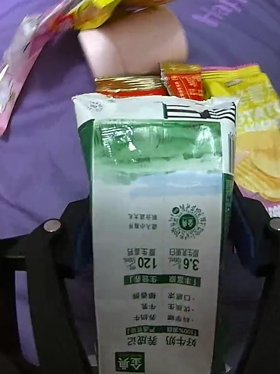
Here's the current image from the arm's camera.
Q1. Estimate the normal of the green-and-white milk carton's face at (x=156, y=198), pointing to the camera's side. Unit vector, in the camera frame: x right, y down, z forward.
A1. x=-0.08, y=-0.03, z=-1.00

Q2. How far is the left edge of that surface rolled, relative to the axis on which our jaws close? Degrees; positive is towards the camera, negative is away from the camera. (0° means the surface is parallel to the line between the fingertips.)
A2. 0

